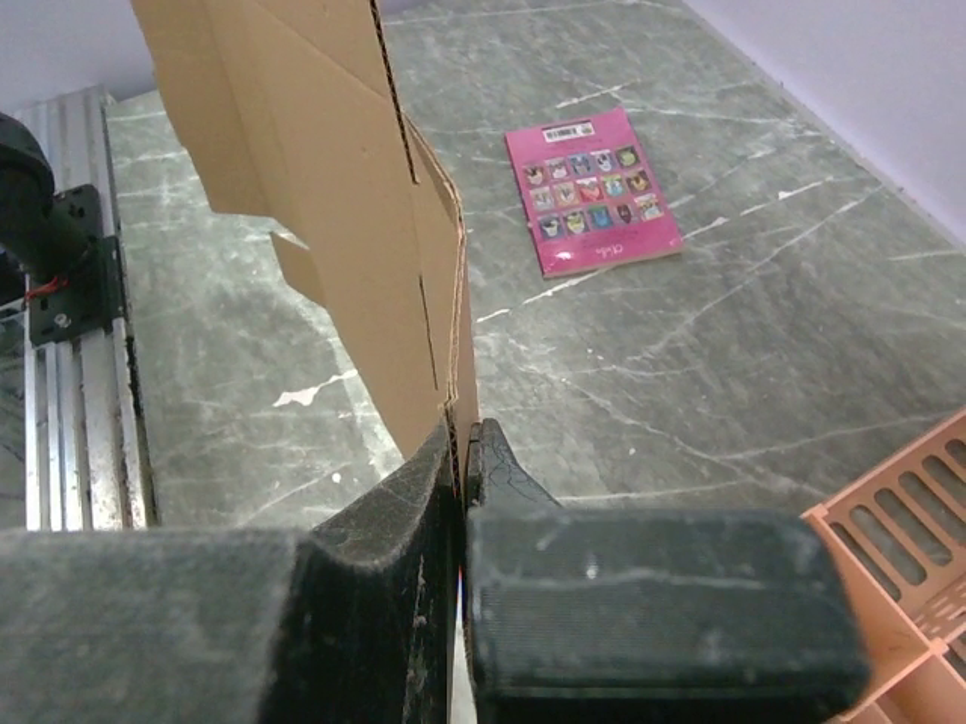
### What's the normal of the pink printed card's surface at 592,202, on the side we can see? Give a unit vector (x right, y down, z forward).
[-0.11, -0.49, -0.86]

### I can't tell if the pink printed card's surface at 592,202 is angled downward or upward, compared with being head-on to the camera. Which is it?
up

